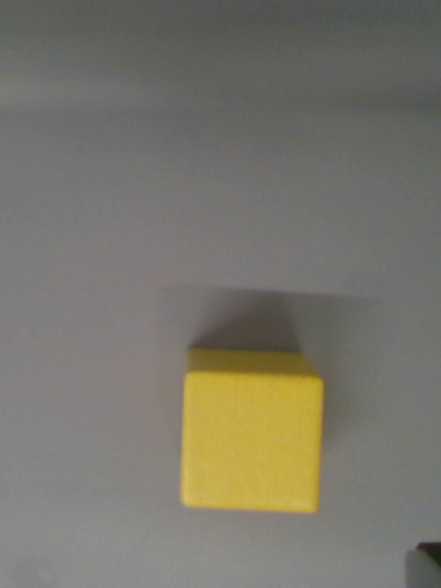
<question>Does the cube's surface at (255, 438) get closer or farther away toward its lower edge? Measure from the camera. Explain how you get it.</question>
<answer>Normal (right, down, forward): [0.05, 0.08, -1.00]
Result: Farther away.</answer>
